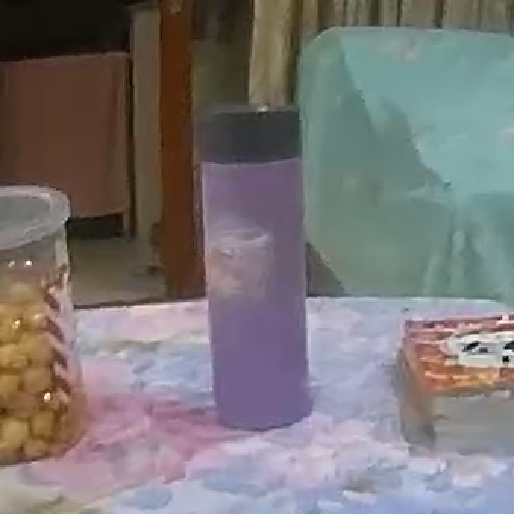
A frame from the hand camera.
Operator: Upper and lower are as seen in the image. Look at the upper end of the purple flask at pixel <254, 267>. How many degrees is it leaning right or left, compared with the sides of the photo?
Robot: 4 degrees left
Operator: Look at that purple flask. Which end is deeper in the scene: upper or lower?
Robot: lower
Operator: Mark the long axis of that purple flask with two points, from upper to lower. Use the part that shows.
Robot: <246, 106> and <268, 429>
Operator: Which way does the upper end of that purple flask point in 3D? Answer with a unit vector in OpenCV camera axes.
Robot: (-0.07, -0.98, -0.18)
